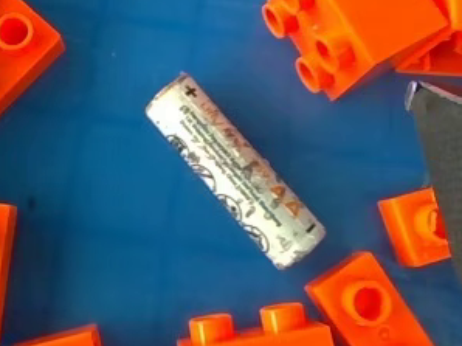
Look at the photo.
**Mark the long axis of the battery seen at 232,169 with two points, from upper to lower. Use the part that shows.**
164,89 and 305,255

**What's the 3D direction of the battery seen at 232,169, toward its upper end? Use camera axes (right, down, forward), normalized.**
(-0.65, -0.76, -0.02)

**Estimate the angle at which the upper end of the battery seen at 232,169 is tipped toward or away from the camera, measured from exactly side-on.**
toward by 1 degree

